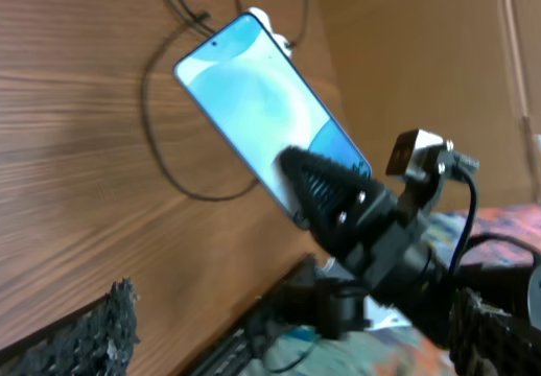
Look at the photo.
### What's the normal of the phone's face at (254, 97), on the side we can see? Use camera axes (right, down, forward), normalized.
(0.10, 0.05, -0.99)

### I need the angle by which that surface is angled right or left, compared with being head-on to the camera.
Right by 3 degrees.

